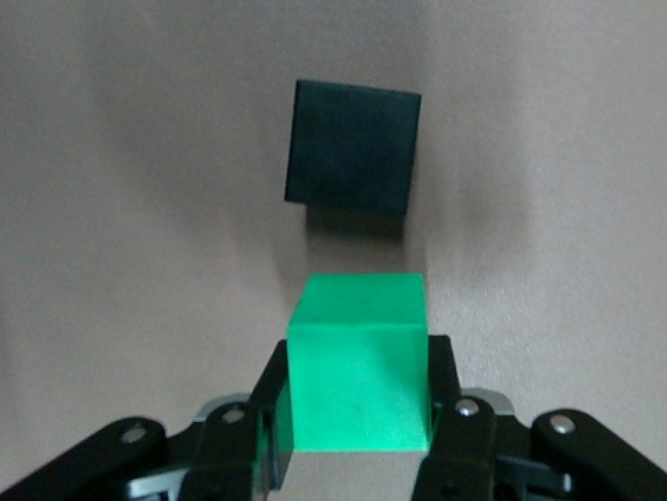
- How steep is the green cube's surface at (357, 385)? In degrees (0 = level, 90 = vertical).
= 4 degrees.
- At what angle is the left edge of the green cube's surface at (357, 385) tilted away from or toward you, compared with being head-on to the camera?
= 4 degrees away.
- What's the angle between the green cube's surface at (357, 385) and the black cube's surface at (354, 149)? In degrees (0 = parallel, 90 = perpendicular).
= 5 degrees.
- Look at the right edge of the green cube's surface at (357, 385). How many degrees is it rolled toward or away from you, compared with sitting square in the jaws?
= 0 degrees.
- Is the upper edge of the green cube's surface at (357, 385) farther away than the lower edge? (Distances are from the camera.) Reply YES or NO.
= NO
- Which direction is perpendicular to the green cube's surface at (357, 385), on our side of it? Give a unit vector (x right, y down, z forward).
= (-0.12, 0.18, -0.98)
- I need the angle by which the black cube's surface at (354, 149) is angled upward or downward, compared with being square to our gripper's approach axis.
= 0 degrees.
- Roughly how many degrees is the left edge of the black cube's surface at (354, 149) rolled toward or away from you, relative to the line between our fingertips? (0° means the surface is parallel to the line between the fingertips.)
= 2 degrees away.
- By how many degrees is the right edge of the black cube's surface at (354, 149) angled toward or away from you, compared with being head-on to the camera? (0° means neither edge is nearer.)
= 6 degrees toward.
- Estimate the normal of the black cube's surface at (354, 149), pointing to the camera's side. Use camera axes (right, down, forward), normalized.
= (-0.13, 0.26, -0.96)
